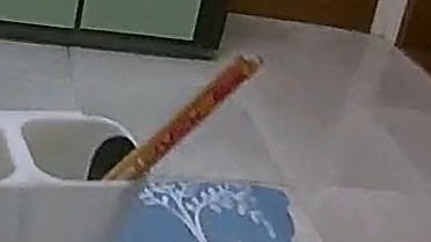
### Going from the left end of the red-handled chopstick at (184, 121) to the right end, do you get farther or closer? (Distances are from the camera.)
closer

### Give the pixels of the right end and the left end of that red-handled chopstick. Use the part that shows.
(255, 54) and (111, 186)

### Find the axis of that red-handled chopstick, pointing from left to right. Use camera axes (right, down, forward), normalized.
(0.67, -0.58, -0.46)

